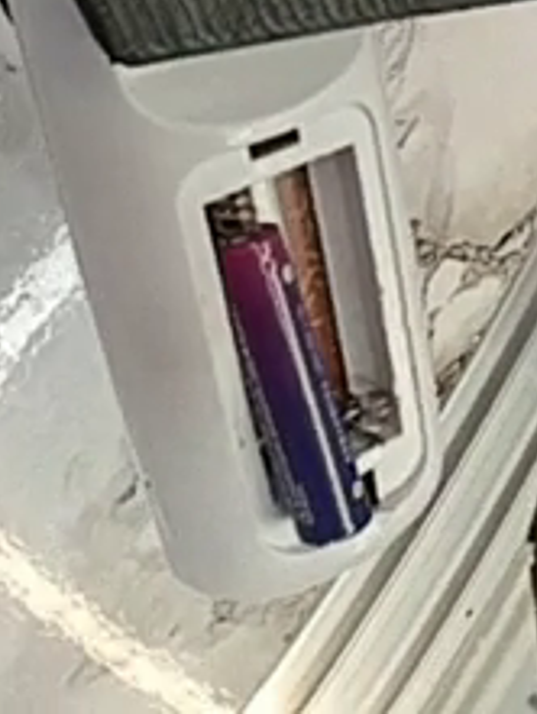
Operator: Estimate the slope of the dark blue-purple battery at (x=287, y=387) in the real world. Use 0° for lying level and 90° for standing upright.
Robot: 3°
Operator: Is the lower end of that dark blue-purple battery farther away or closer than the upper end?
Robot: farther away
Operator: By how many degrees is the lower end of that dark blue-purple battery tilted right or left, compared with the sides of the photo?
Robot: right by 16°
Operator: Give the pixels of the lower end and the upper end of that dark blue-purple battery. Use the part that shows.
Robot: (x=333, y=543) and (x=242, y=231)
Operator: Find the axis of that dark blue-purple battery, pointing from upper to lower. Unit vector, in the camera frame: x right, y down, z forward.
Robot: (0.26, 0.89, 0.39)
